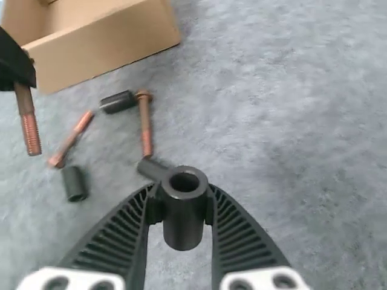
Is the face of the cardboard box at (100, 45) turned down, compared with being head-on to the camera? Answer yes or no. Yes
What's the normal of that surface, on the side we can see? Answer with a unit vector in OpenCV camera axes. (0.23, 0.86, -0.45)
